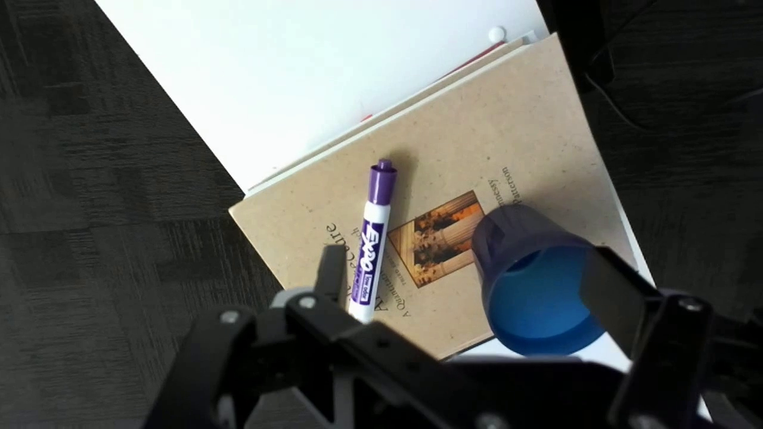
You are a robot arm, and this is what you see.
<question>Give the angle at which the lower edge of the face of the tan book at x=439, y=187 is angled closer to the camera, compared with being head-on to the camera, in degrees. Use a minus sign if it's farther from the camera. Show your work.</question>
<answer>Normal (right, down, forward): [0.03, 0.36, -0.93]
Result: -18</answer>
